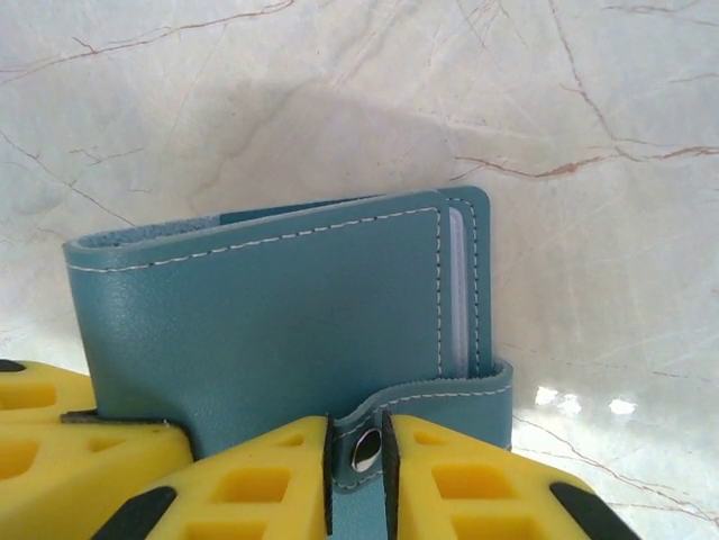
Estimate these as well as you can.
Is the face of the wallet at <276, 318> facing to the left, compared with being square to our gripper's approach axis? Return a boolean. False
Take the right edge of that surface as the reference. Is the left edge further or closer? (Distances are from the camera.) Closer.
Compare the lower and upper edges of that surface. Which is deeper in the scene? The lower edge.
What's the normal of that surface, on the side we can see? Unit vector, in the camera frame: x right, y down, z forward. (0.34, 0.20, -0.92)
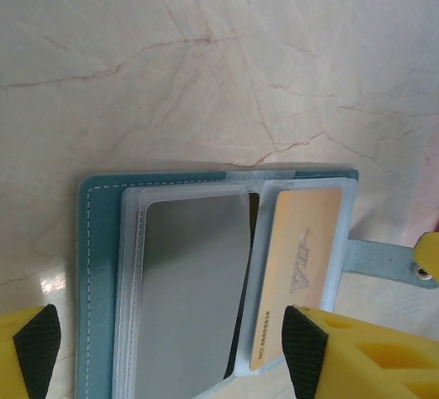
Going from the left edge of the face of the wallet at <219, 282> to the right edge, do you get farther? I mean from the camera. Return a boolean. True
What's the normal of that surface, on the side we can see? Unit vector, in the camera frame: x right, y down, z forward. (0.65, 0.21, -0.73)
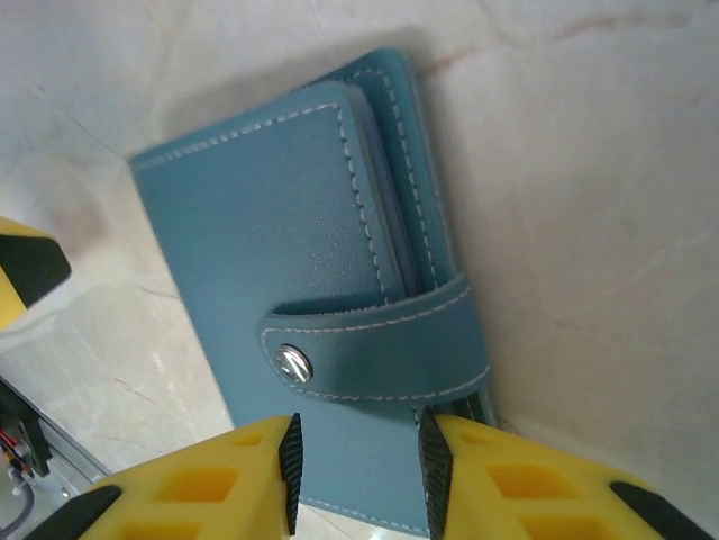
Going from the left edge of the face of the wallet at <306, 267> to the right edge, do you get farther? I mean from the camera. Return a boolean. False
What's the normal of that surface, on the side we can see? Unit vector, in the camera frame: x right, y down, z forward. (-0.51, 0.37, -0.77)
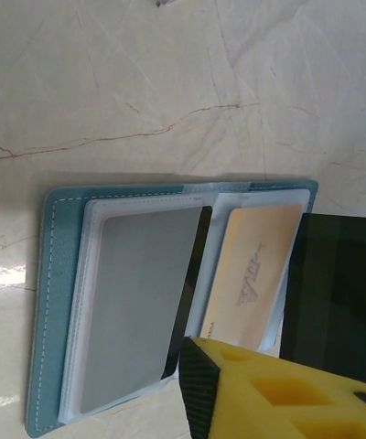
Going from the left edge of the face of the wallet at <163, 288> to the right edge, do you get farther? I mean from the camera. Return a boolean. True
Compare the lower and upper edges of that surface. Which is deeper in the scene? The lower edge.
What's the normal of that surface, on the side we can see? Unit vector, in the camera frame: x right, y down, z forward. (0.68, 0.32, -0.66)
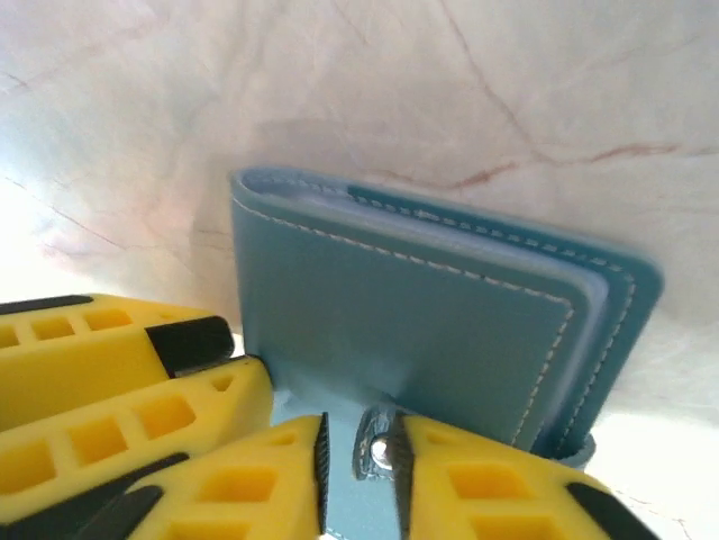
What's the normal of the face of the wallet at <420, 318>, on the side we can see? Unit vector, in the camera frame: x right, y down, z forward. (-0.45, 0.47, -0.76)
